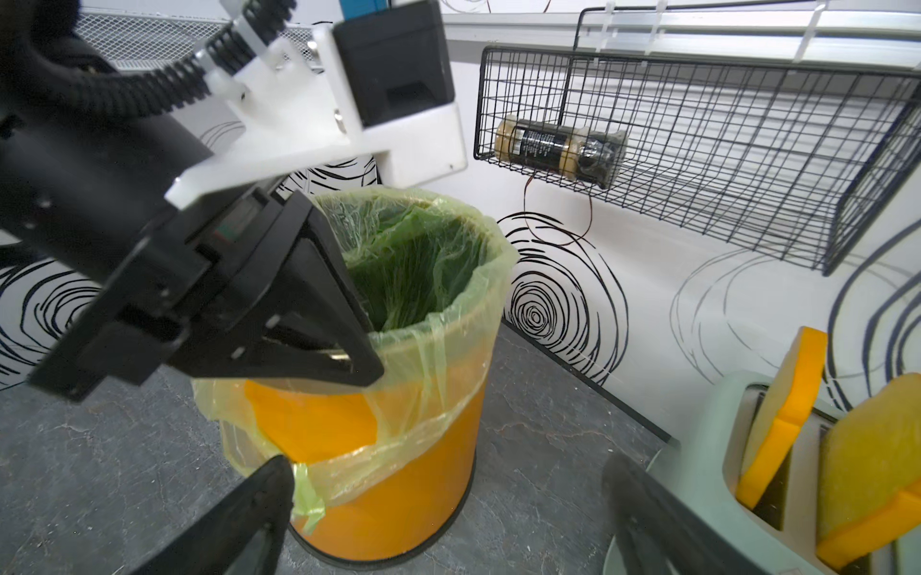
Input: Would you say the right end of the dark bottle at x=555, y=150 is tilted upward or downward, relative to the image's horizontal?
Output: down
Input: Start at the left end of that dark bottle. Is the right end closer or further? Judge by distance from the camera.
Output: closer
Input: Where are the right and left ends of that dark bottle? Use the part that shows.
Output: x=620, y=166 and x=494, y=135
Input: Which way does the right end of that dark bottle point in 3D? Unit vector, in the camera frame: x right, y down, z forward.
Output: x=0.79, y=0.40, z=-0.45
